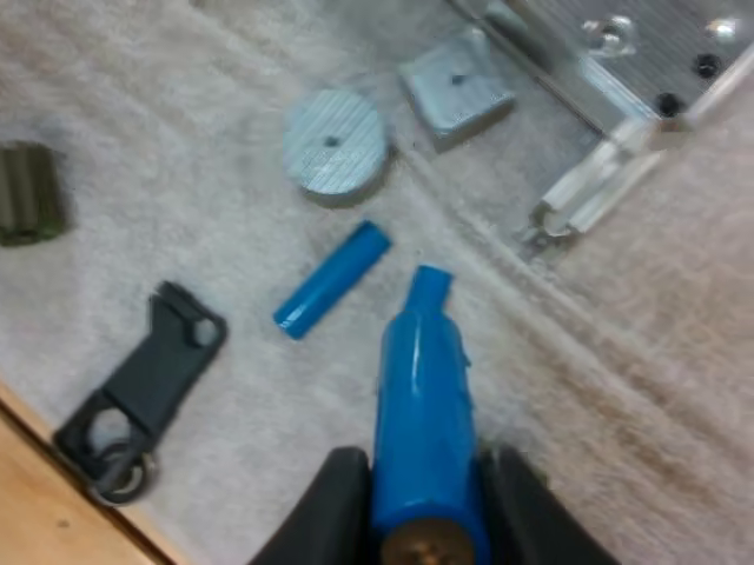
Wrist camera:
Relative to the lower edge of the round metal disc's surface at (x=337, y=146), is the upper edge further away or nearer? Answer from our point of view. Further away.
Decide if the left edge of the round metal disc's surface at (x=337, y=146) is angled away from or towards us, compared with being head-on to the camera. Away.
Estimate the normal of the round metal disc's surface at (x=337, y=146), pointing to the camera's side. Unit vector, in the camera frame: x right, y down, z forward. x=-0.10, y=-0.14, z=-0.98
